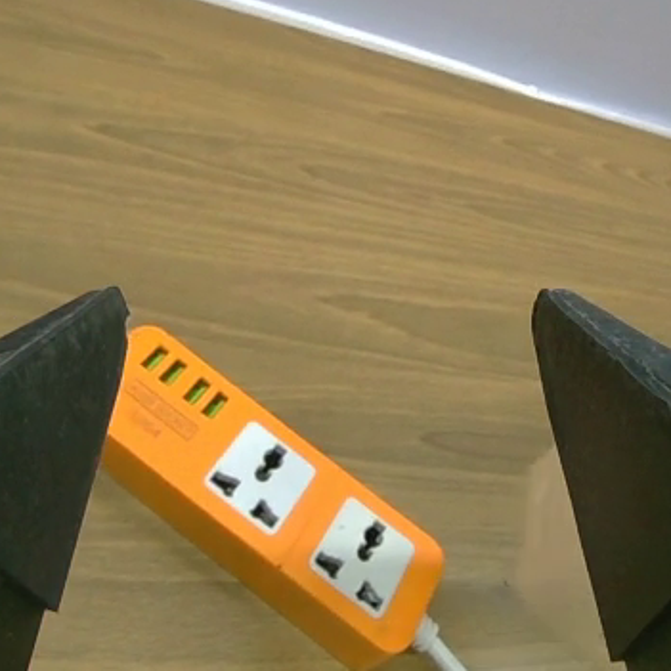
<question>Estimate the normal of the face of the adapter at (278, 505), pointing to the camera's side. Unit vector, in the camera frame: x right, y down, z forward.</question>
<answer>(0.35, -0.49, -0.80)</answer>
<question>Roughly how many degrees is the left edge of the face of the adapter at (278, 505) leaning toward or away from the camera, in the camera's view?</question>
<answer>toward the camera by 18 deg</answer>
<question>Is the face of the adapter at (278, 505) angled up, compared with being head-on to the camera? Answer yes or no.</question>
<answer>yes</answer>
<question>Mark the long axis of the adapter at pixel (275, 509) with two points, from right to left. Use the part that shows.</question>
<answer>(464, 665) and (101, 364)</answer>
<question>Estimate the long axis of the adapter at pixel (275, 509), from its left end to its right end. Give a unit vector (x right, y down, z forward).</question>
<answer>(0.79, 0.62, -0.04)</answer>
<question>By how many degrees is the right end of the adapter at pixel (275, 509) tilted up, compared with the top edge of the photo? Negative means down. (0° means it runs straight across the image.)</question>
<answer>-40</answer>
